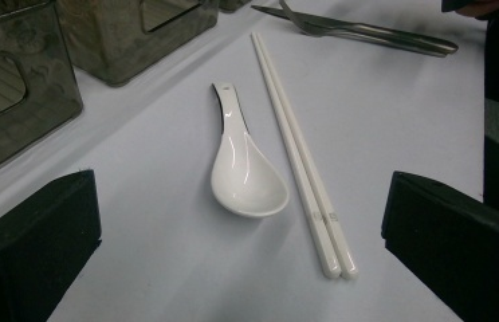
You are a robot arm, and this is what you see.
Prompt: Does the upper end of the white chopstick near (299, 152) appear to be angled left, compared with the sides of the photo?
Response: yes

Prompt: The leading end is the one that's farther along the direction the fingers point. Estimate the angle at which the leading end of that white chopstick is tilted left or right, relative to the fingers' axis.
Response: 7° left

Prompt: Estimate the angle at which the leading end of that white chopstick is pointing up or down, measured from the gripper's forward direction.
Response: 34° up

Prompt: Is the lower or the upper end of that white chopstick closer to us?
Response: lower

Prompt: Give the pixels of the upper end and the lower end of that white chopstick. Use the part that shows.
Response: (254, 31) and (345, 279)

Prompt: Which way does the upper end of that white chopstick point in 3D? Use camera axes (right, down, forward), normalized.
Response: x=-0.17, y=-0.77, z=0.61

